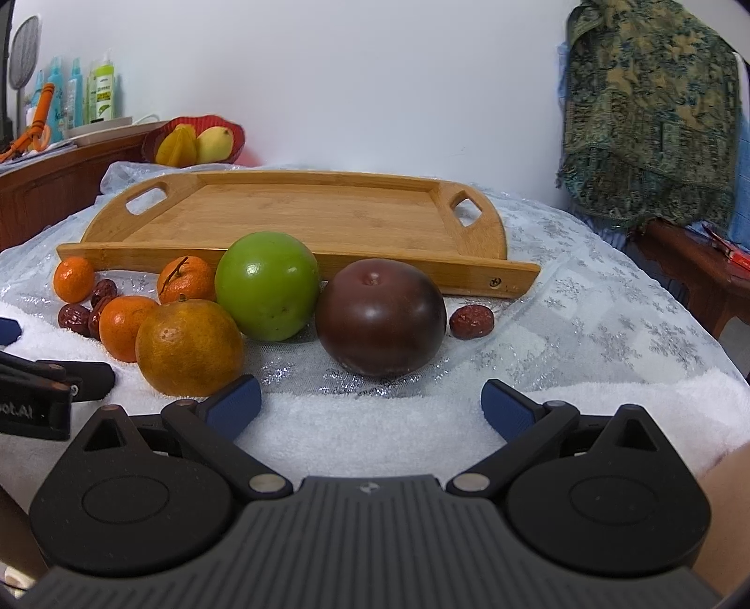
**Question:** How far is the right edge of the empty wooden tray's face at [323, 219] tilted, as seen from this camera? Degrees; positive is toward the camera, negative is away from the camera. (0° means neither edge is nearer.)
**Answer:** -2

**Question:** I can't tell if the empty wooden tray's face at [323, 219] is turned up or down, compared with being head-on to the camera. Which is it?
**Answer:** Up.

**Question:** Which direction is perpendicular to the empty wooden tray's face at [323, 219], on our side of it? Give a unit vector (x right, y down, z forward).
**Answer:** x=0.07, y=-0.85, z=-0.52

